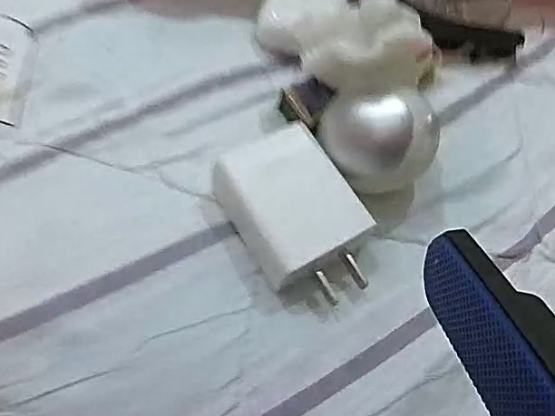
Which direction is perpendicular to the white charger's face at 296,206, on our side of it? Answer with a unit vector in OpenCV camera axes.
x=0.11, y=-0.41, z=-0.91
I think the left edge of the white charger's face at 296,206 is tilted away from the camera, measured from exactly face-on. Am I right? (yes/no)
No
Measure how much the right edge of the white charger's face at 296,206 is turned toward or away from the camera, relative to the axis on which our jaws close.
2° toward
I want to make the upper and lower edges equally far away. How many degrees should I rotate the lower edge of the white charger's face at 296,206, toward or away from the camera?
Turn it 25° away from the camera
